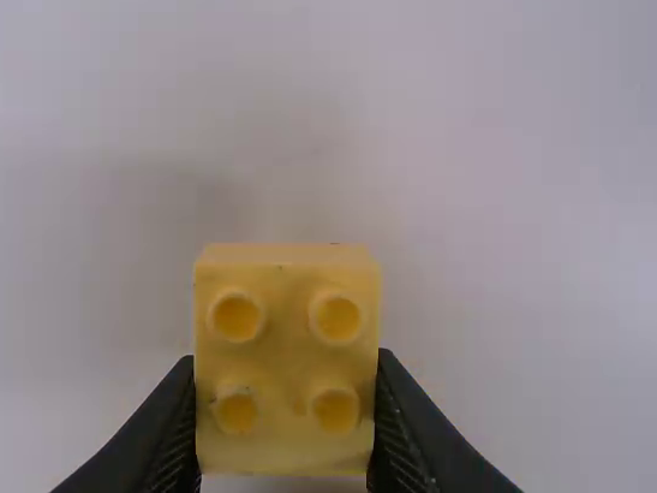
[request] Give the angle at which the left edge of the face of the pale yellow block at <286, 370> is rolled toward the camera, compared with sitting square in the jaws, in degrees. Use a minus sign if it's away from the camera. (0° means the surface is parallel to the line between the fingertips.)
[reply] 0
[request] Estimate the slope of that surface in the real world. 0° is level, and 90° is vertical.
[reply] 6°
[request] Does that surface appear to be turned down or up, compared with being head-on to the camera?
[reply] down
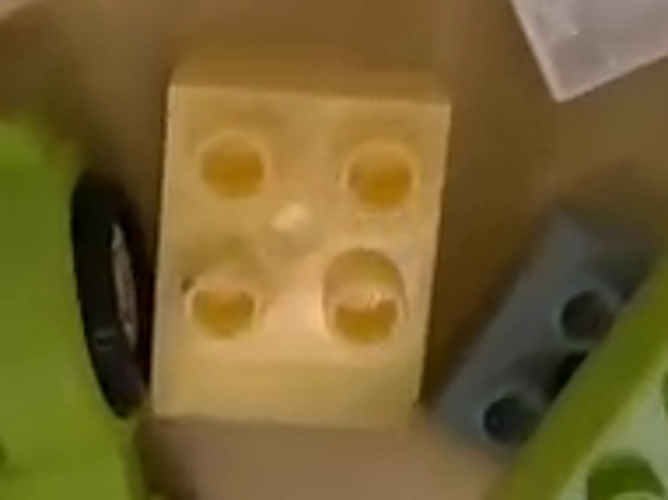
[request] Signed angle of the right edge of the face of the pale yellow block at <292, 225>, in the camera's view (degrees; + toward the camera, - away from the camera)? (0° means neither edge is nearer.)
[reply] -2
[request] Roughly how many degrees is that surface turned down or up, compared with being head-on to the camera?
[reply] 19° down
